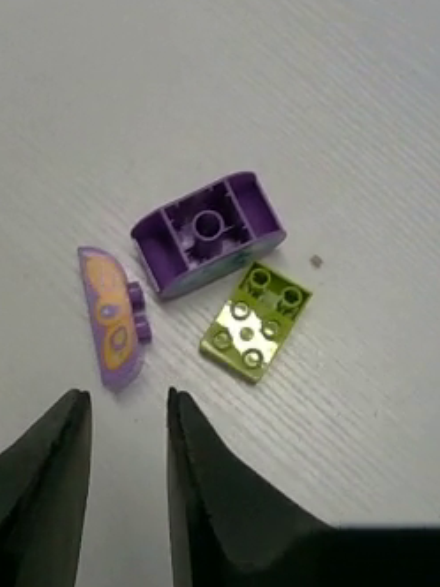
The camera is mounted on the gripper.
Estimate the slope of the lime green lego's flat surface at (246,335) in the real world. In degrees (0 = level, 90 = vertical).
2 degrees
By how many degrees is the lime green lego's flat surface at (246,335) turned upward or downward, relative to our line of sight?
up by 6 degrees
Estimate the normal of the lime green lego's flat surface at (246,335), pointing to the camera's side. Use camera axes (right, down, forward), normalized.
x=0.00, y=-0.16, z=-0.99
